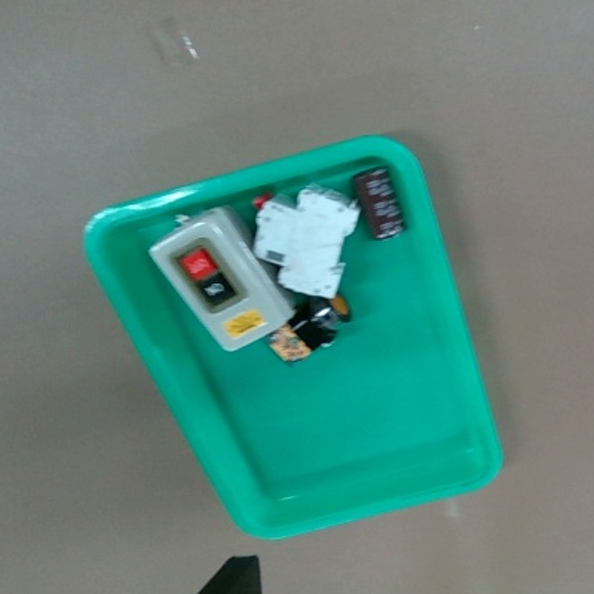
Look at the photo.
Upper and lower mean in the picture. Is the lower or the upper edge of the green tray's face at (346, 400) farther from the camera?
lower
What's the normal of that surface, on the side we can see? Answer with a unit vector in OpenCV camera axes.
(-0.19, 0.36, -0.91)
